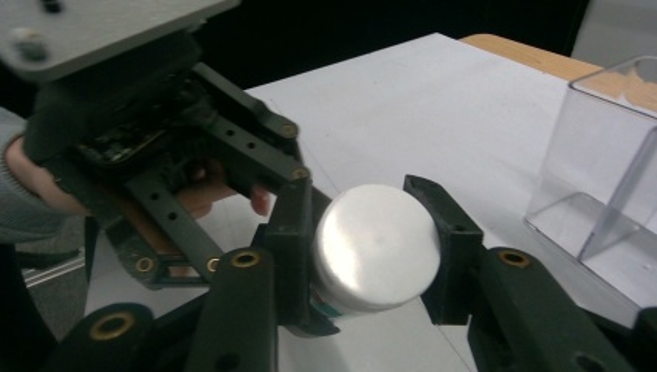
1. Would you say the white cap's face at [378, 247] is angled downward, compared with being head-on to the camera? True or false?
False.
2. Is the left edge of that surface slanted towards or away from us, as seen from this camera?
Towards us.
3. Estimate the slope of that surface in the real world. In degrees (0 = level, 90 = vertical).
24 deg.
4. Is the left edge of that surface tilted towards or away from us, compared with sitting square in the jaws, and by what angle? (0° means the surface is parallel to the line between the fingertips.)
Towards us by 5 deg.
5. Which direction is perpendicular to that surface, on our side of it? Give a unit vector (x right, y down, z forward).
[0.09, -0.49, -0.87]
